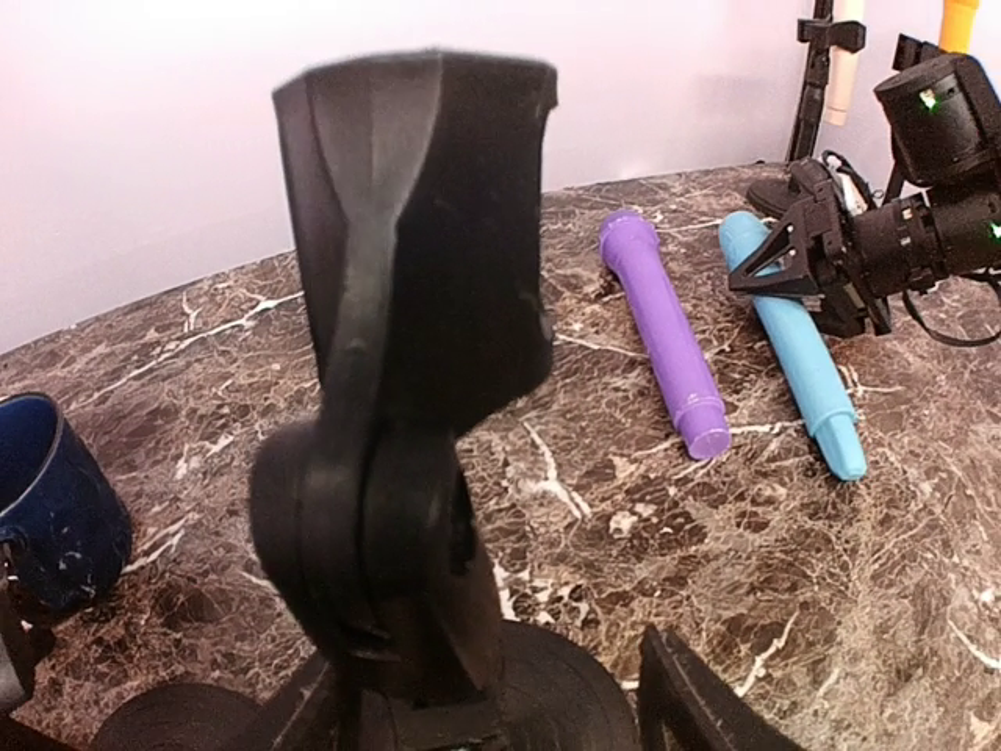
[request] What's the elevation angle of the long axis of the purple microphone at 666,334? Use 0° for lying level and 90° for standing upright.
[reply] 4°
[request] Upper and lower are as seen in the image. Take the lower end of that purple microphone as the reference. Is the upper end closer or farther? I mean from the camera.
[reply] farther
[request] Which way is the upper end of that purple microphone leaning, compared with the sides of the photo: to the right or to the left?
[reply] left
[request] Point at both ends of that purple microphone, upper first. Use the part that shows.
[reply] 617,211 and 709,458
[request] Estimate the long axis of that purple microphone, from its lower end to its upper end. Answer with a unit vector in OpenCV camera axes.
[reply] [-0.03, -0.72, 0.70]
